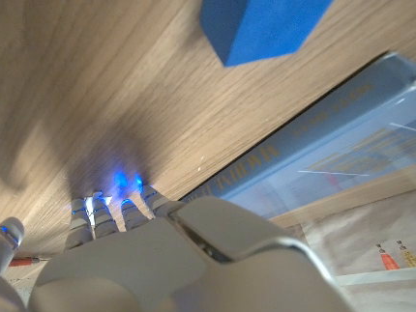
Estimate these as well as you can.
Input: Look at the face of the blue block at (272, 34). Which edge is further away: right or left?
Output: the right edge
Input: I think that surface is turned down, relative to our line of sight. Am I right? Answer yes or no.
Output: yes
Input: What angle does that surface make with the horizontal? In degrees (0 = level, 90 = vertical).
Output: 3 degrees
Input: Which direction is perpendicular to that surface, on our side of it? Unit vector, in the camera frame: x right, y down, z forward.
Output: x=0.31, y=0.85, z=-0.42
